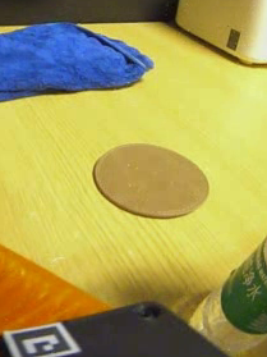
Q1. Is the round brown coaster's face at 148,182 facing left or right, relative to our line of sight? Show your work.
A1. Normal (right, down, forward): [0.27, -0.76, -0.59]
Result: Right.

